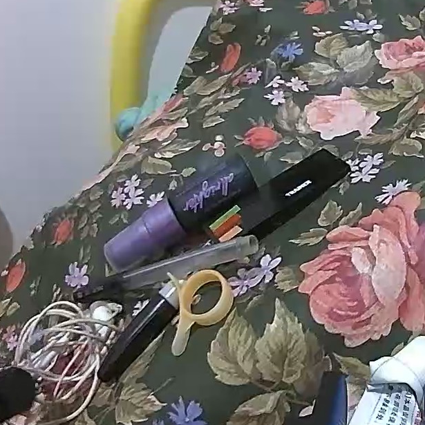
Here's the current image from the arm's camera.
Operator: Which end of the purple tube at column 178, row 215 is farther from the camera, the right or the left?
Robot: the left end
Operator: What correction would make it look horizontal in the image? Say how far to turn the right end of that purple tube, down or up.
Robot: turn it 36° down
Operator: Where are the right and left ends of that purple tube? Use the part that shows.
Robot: column 248, row 167 and column 110, row 266
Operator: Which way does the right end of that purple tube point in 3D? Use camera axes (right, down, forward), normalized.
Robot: x=0.83, y=-0.55, z=-0.08
